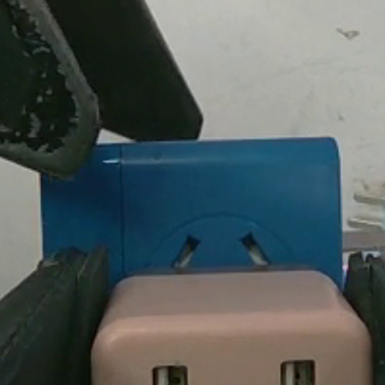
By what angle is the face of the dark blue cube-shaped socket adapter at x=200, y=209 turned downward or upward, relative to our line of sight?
Upward by 1°.
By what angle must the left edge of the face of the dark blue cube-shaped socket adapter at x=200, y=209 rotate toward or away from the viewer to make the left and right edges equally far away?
Turn it away from the viewer by 1°.
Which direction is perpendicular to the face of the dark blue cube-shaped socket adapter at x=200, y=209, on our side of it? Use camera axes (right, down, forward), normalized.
(0.01, -0.03, -1.00)
